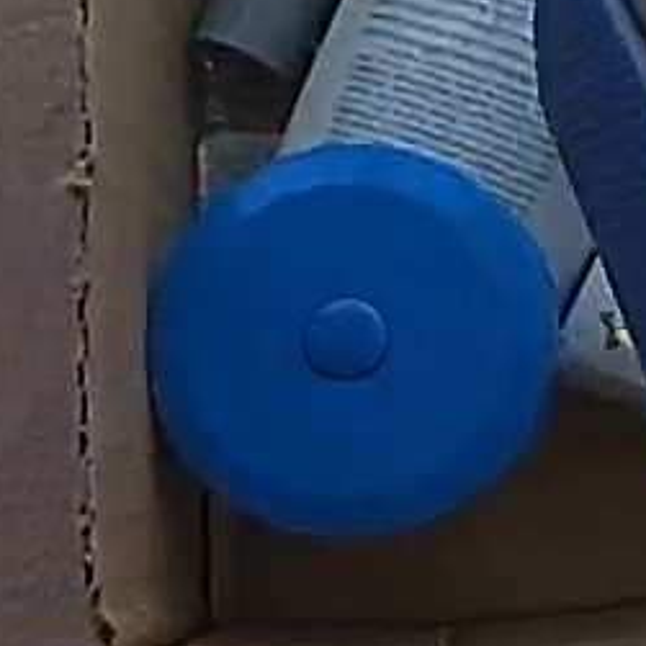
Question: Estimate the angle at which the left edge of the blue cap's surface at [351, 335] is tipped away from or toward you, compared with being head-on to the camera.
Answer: Away from me by 8 deg

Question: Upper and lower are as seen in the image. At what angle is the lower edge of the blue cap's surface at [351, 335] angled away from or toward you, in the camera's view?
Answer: Toward me by 3 deg

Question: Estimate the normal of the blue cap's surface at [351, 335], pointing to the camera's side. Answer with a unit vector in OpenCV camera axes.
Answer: (-0.15, -0.06, -0.99)

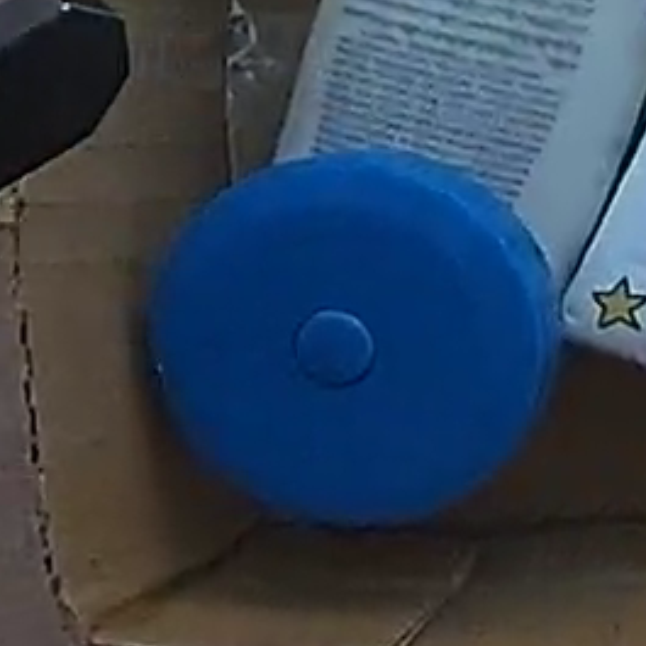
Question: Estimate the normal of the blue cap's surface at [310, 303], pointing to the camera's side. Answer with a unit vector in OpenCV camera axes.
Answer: (-0.33, 0.19, -0.92)

